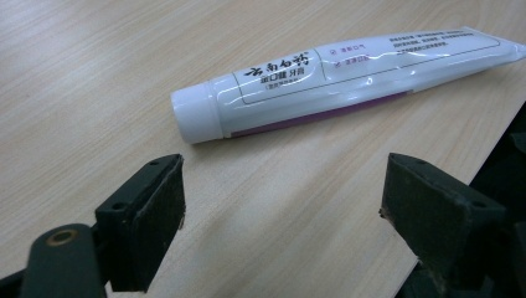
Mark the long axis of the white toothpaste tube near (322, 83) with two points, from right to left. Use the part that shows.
(524, 29) and (177, 121)

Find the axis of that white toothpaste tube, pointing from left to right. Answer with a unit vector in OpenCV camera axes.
(0.94, -0.28, 0.18)

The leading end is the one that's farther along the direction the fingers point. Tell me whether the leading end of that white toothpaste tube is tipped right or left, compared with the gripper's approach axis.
right

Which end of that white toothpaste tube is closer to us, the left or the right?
left

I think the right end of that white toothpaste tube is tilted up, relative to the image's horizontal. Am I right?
yes

